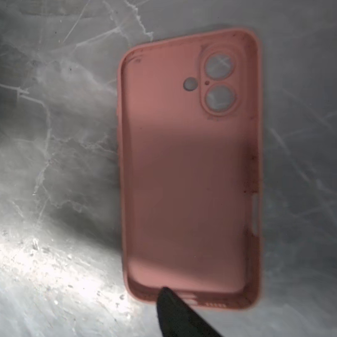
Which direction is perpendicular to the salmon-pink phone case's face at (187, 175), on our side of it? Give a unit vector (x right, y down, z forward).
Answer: [0.26, 0.00, -0.97]
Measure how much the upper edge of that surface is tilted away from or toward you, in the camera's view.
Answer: 1 degree toward me
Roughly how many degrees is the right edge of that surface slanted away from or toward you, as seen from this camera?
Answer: 19 degrees away from me
